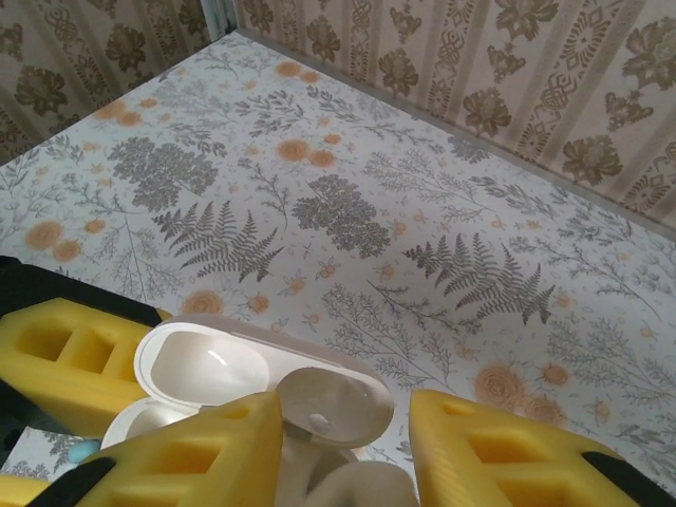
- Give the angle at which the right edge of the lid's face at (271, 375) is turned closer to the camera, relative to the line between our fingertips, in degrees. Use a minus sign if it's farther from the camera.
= -5
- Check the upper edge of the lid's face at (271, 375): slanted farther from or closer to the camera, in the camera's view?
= closer
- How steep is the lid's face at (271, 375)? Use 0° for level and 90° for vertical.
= 50 degrees
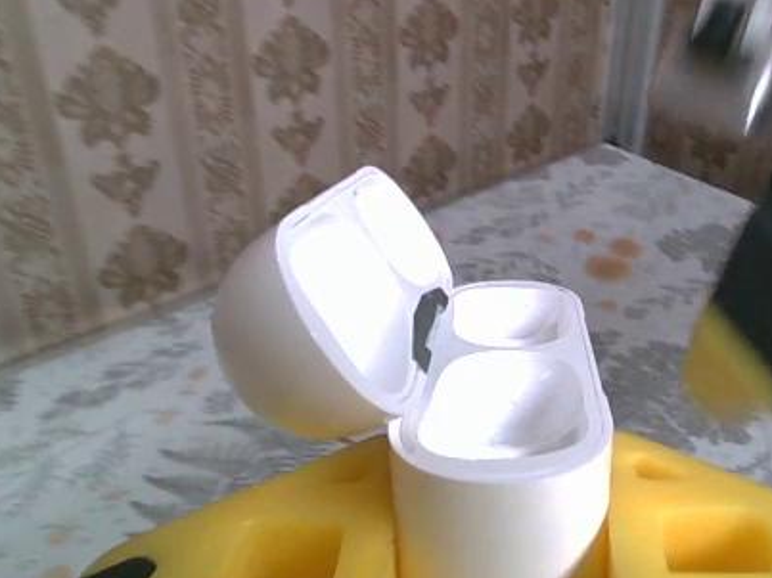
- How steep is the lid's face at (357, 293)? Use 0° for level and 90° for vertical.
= 56 degrees
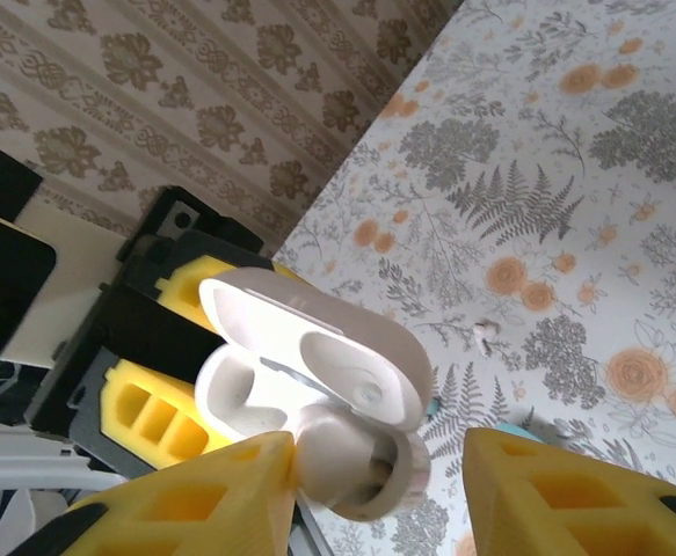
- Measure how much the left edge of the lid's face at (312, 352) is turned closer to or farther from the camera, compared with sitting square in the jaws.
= farther by 35 degrees
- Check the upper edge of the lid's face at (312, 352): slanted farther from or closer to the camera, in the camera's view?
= closer
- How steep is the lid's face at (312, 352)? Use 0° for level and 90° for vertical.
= 53 degrees
